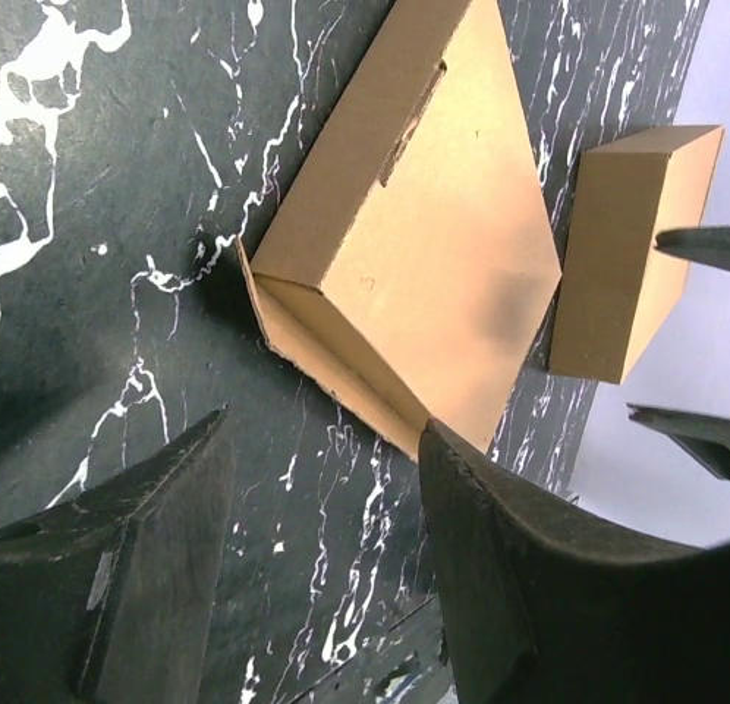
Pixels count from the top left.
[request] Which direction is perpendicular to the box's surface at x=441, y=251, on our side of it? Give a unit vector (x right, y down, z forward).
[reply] (0.81, 0.26, -0.53)
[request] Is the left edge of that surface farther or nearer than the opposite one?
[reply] nearer
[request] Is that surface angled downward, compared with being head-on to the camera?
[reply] yes
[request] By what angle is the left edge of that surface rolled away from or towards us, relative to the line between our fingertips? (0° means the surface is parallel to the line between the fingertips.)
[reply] 51° towards
